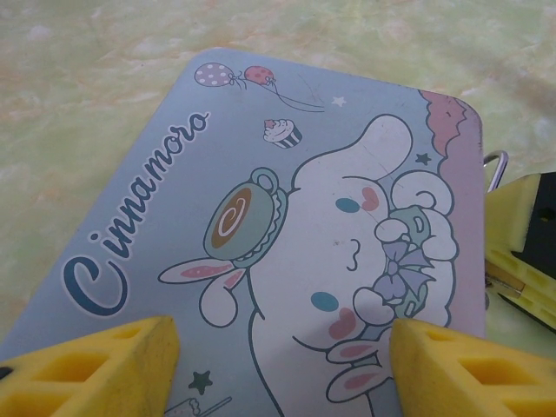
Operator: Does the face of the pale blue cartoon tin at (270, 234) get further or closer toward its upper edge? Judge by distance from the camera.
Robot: Further.
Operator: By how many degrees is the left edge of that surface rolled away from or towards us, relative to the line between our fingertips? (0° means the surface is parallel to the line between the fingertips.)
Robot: 2 degrees towards.
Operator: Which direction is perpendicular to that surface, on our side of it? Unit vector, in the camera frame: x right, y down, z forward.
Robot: [0.03, -0.49, -0.87]
